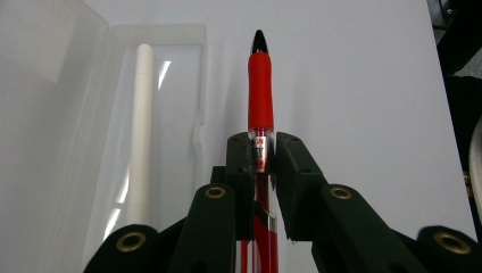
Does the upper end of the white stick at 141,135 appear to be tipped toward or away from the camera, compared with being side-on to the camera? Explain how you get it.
Ends: upper 145,45; lower 137,225
Axis, lower to upper (right, down, forward): [-0.11, -0.92, 0.37]
Result: away from the camera
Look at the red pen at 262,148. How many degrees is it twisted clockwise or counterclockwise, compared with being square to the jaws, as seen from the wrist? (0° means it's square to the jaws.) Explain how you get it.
Ends: upper 259,30; lower 266,272
Axis, lower to upper (right, down, forward): [-0.01, -0.97, 0.26]
Fingers: [0.00, -0.30, 0.95]
Result: counterclockwise by 1 degree
